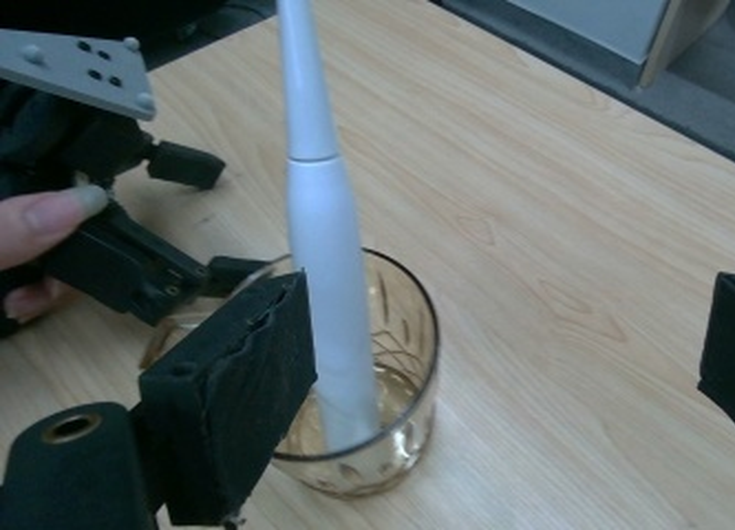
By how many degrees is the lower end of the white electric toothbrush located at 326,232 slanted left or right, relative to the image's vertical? 9 degrees right
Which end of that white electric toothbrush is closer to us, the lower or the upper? upper
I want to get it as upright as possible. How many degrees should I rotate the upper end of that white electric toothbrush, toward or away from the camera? turn it 34 degrees toward the camera
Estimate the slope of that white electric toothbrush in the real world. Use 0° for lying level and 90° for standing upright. 56 degrees
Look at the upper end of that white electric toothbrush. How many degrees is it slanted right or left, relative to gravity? 10 degrees right
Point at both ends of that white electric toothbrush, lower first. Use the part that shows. 360,444 and 291,1
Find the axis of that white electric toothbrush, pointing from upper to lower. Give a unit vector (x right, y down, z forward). (0.12, 0.93, 0.36)
